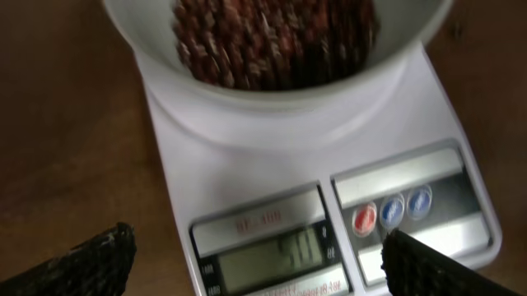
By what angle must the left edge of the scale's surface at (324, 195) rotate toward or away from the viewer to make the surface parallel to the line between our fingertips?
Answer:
0 degrees.
